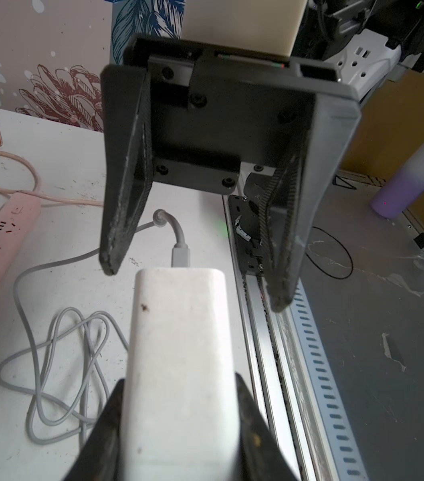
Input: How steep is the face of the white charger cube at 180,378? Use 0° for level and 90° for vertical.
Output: 16 deg
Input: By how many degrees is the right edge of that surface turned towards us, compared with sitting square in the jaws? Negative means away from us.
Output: 0
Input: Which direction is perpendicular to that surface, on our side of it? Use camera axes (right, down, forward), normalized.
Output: (0.11, -0.54, -0.84)
